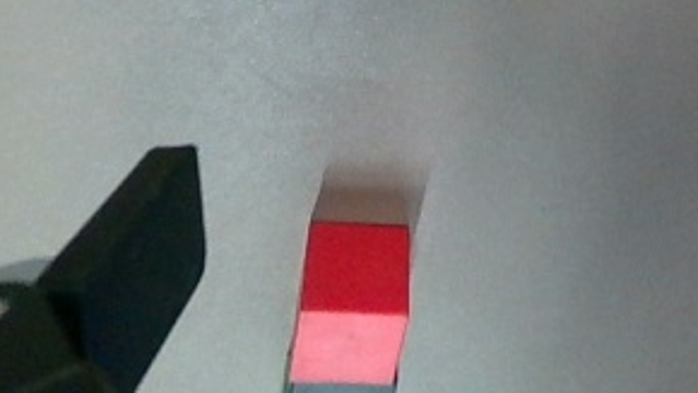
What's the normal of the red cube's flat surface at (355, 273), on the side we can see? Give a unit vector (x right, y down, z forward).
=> x=0.15, y=-0.65, z=-0.74
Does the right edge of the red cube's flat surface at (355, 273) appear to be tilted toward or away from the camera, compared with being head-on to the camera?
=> Away.
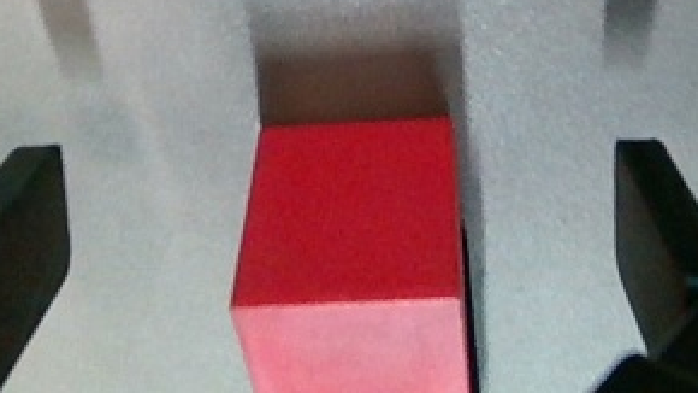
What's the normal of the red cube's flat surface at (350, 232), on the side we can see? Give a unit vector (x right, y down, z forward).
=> x=-0.07, y=-0.60, z=-0.80
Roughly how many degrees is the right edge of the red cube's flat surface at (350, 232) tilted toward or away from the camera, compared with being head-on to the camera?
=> 5° toward.
